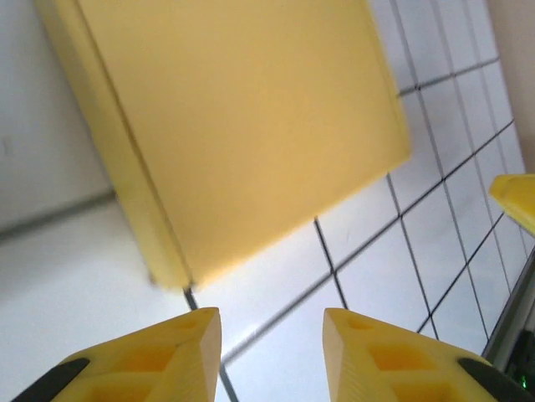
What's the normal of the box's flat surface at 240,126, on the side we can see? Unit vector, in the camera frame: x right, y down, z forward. x=0.62, y=-0.10, z=-0.78
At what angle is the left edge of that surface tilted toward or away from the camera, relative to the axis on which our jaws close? 38° toward
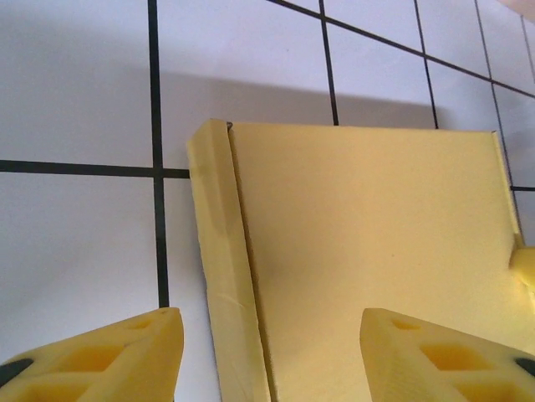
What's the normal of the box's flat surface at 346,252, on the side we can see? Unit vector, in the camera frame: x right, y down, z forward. x=0.50, y=-0.17, z=-0.85
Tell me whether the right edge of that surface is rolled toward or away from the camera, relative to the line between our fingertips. away
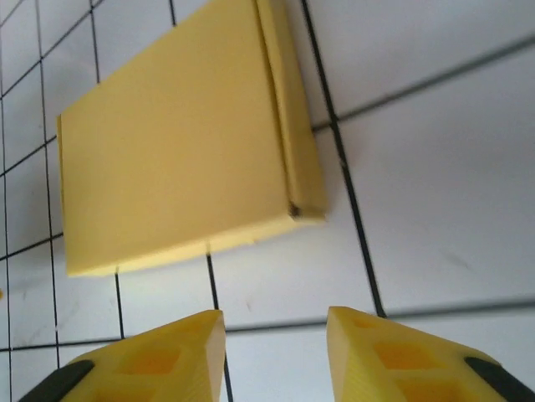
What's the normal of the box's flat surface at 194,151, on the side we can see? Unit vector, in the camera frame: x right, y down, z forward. x=-0.52, y=-0.09, z=-0.85
